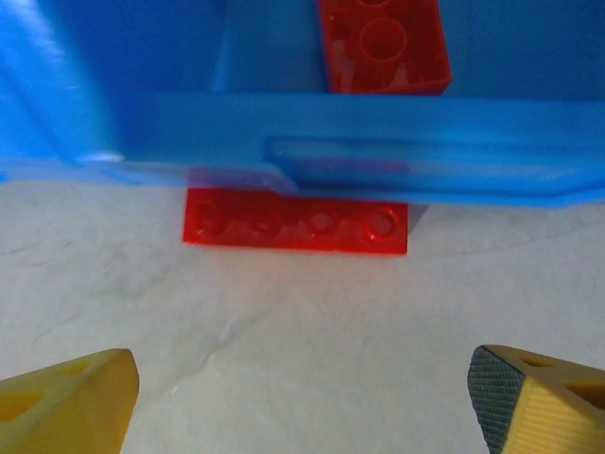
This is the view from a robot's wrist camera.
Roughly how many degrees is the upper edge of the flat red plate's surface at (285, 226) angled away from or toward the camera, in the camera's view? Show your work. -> Normal (right, down, forward): x=-0.04, y=-0.01, z=-1.00
Result: 0 deg
